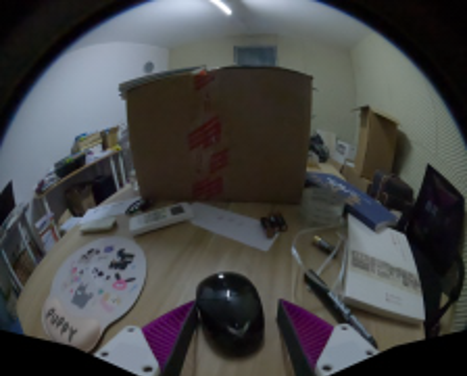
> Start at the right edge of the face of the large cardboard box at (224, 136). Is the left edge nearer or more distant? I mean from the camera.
more distant
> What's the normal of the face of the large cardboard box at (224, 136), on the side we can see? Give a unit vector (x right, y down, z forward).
x=-0.11, y=0.38, z=-0.92
